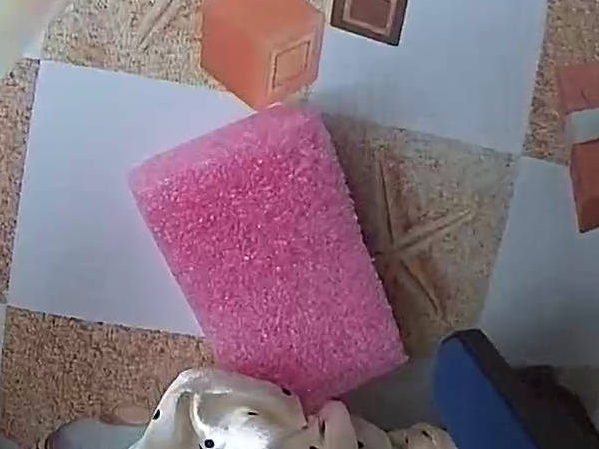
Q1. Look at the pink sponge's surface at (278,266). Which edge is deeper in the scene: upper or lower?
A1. the lower edge

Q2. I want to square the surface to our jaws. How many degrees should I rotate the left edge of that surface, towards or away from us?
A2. turn it away from us by 2 deg

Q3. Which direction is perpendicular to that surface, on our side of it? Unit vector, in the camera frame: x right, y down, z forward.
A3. x=0.24, y=0.25, z=-0.94

